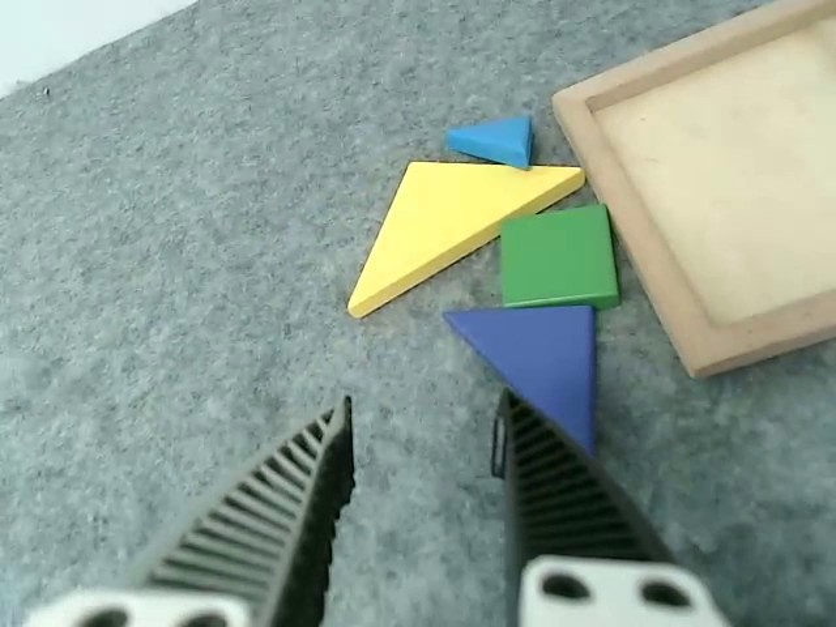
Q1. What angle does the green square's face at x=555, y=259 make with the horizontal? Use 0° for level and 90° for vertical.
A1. 2°

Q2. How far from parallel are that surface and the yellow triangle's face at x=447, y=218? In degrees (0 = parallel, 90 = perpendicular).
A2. 1°

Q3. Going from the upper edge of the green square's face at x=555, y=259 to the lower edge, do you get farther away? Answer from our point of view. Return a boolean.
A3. false

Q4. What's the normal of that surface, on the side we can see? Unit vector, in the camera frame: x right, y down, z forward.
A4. x=-0.32, y=-0.47, z=-0.82

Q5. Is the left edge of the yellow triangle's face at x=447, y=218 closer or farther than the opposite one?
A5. farther

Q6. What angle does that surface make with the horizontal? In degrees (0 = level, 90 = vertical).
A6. 4°

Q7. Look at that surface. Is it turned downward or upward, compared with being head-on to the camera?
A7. up

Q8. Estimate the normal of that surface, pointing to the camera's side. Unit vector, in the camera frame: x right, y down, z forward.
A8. x=-0.31, y=-0.49, z=-0.81

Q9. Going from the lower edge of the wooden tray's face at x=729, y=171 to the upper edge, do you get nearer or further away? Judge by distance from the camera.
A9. further away

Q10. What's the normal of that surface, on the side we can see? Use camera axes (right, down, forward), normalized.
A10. x=-0.32, y=-0.43, z=-0.84

